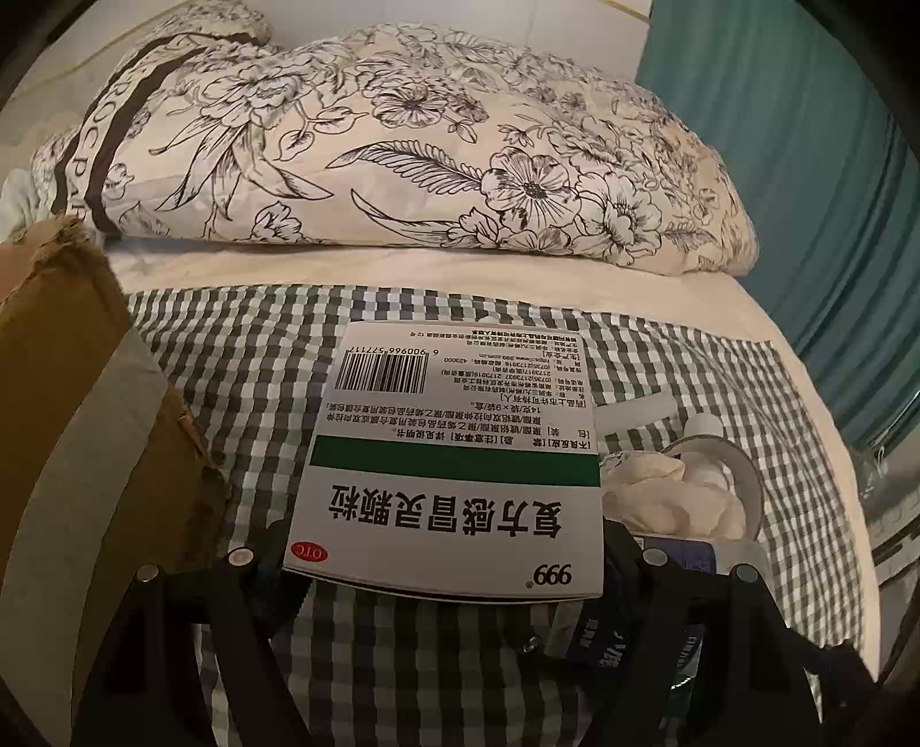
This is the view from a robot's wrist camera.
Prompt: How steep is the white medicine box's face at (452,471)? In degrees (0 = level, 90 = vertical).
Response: 11 deg

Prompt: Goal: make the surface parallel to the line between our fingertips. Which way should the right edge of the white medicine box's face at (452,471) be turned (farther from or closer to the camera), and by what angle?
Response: turn it farther from the camera by 2 deg

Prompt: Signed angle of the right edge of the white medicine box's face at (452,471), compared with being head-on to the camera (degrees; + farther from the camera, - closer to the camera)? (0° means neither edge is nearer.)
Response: -1

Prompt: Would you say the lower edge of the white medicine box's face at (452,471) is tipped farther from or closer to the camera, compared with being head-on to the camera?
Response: closer

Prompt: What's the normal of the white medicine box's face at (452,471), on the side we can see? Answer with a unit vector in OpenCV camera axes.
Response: x=0.01, y=-0.57, z=-0.82

